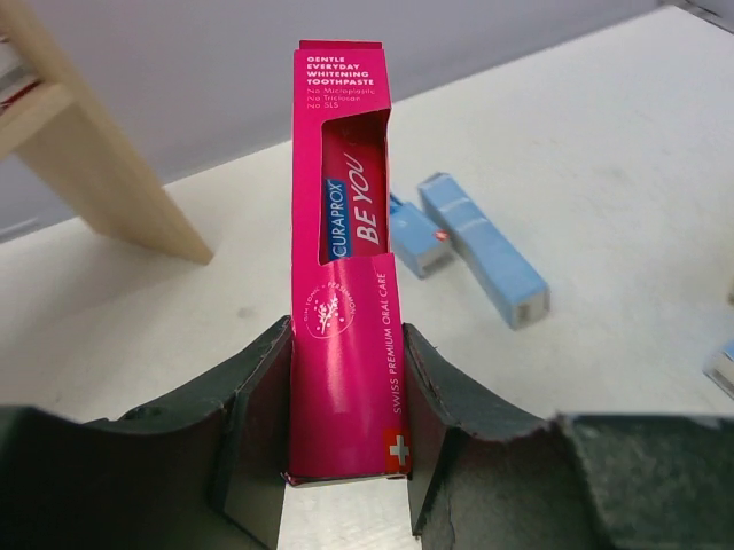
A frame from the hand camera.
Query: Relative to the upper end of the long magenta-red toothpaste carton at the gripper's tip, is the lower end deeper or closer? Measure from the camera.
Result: closer
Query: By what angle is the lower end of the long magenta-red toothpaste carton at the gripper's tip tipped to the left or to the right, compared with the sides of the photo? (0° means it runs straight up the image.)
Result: right by 1°
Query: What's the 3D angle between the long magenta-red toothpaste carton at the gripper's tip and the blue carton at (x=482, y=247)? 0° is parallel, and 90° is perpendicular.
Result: 22°
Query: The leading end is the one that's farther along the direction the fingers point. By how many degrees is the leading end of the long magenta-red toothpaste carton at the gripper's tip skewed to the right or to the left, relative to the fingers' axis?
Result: left by 3°
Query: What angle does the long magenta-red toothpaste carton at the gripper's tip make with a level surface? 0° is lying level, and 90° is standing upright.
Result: 10°
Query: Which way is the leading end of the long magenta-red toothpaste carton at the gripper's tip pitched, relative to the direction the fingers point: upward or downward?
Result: up
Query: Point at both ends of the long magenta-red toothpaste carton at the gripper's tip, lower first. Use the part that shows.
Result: (x=349, y=482) and (x=338, y=42)
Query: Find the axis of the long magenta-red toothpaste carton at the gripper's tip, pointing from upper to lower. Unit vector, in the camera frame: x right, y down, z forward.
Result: x=0.05, y=0.88, z=-0.48
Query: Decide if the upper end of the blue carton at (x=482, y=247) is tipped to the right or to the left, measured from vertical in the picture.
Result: left
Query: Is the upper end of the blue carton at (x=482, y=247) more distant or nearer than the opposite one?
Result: more distant
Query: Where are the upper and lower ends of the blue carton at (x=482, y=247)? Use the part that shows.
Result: (x=428, y=177) and (x=537, y=320)
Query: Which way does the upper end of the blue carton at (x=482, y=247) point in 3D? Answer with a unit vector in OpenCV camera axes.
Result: x=-0.36, y=-0.71, z=0.61
